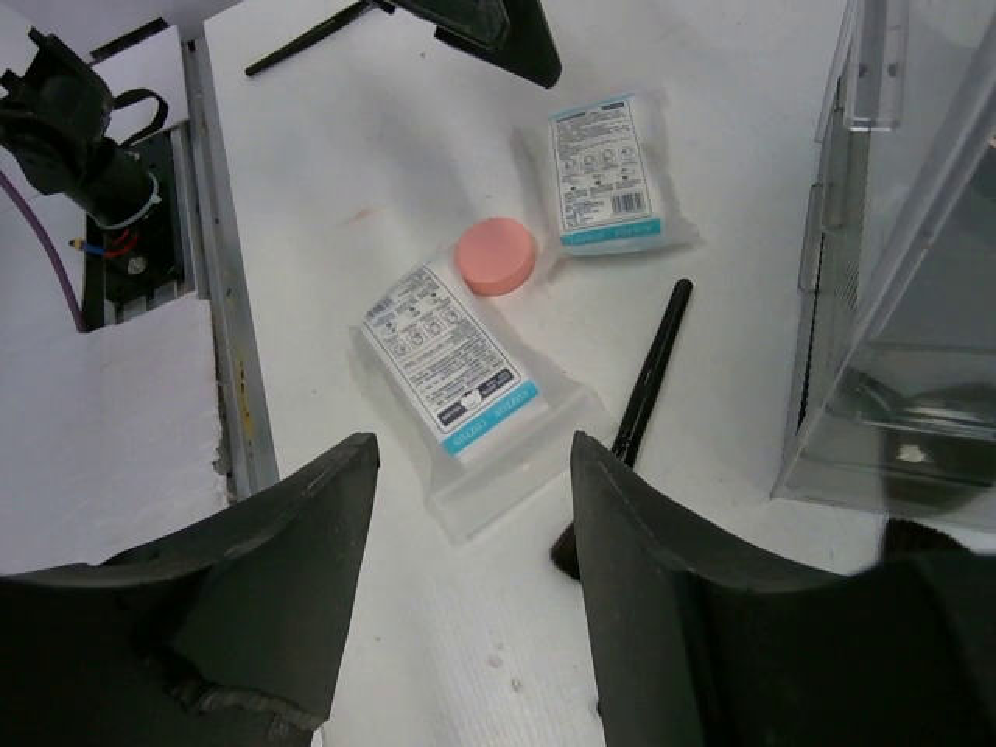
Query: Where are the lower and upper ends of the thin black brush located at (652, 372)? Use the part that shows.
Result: (619, 463) and (686, 279)
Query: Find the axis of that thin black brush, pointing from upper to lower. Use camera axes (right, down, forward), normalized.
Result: (-0.40, 0.86, -0.33)
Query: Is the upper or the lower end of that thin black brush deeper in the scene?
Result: upper
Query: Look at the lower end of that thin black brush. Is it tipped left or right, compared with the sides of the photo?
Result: left
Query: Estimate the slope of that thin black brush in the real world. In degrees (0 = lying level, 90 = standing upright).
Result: 0°
